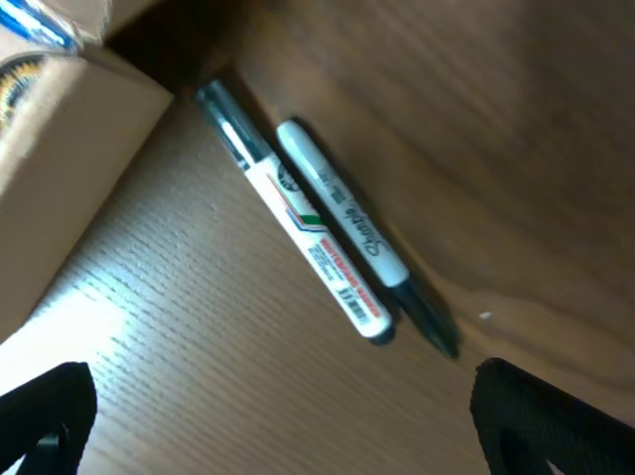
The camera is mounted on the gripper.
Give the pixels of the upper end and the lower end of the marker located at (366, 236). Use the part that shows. (281, 124) and (456, 356)
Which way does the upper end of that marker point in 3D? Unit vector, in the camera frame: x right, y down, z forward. x=-0.59, y=-0.76, z=-0.27
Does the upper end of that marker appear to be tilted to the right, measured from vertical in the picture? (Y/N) N
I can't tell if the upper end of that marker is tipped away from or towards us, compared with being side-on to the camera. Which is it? towards
